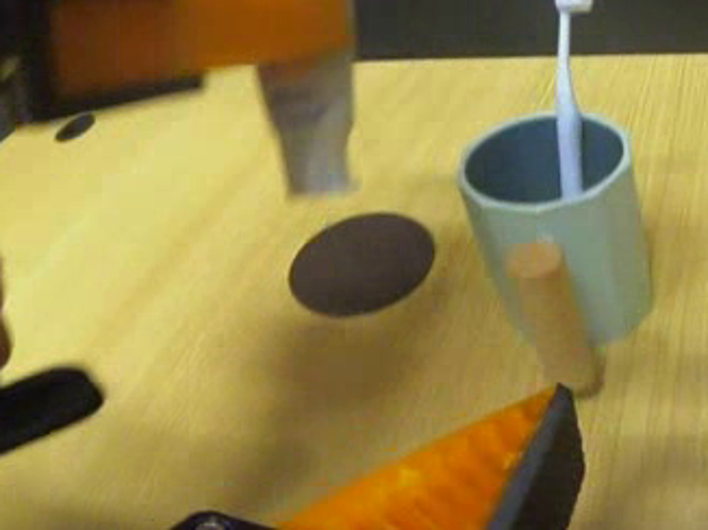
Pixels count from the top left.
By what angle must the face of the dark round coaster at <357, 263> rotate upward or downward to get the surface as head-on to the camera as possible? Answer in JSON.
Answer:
{"turn": "down", "degrees": 47}
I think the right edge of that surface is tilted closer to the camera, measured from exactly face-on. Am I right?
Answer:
yes
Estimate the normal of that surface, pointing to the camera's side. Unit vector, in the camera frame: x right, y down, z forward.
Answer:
[-0.33, -0.69, -0.64]
